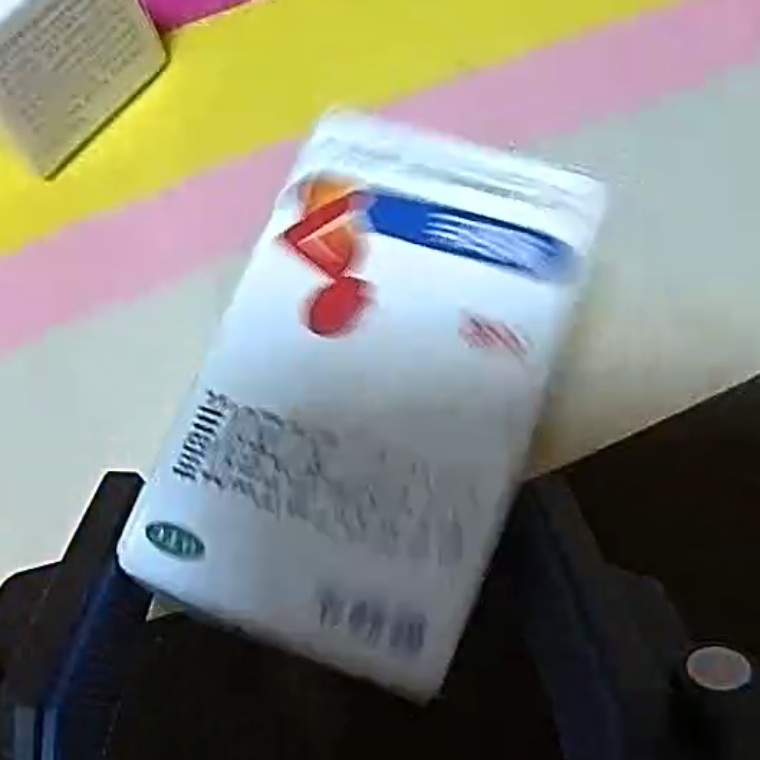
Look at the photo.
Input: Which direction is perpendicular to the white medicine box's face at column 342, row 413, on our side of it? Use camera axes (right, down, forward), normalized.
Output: [0.10, -0.38, -0.92]
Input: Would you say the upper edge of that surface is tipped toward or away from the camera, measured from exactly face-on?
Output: away
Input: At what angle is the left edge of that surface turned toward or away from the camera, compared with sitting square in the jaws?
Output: 2° toward
